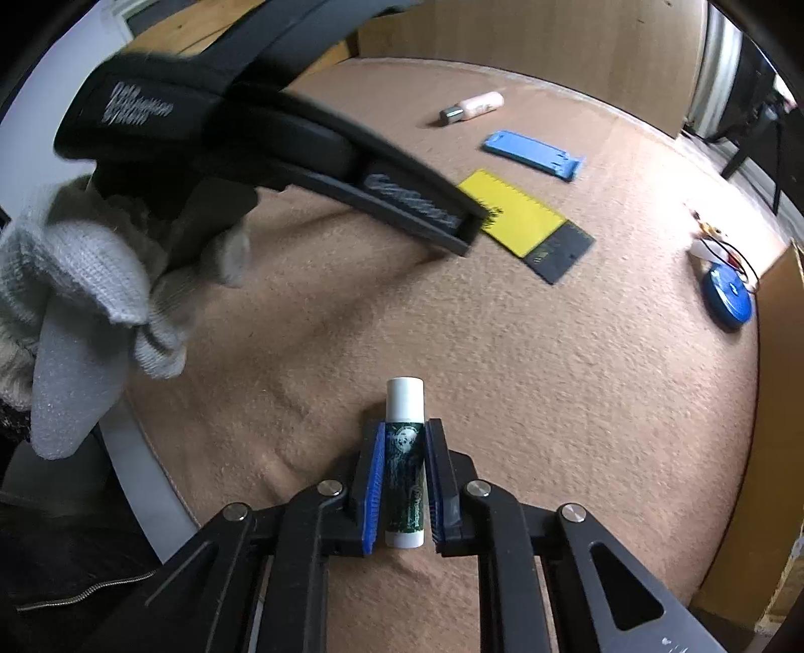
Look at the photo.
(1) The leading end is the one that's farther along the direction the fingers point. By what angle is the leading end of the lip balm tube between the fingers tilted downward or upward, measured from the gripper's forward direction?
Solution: Up by 56 deg
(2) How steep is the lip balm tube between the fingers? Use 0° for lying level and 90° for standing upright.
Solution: 3 deg
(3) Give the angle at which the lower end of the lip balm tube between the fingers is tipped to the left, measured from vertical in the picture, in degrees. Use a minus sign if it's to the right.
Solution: 0
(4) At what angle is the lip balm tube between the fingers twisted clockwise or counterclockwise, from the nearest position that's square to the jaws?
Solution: 0 deg
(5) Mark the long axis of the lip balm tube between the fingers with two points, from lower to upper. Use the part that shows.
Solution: (404, 548) and (405, 377)
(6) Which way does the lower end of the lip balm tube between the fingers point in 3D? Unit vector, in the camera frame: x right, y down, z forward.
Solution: x=-0.01, y=0.92, z=-0.39
